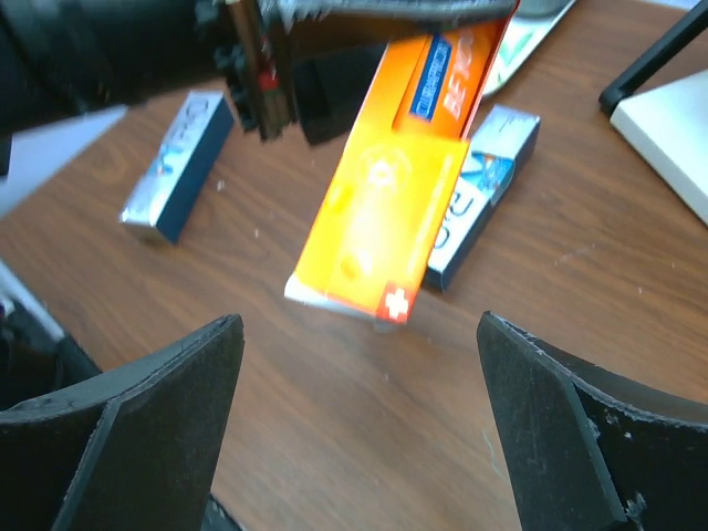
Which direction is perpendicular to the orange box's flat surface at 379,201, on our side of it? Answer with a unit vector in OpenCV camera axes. [0.00, -0.20, -0.98]
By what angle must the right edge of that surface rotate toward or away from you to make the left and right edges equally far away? turn it 3 degrees toward me
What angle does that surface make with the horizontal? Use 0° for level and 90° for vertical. 21 degrees
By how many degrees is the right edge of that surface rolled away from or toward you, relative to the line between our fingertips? 1 degree away from me
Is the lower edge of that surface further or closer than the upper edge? closer
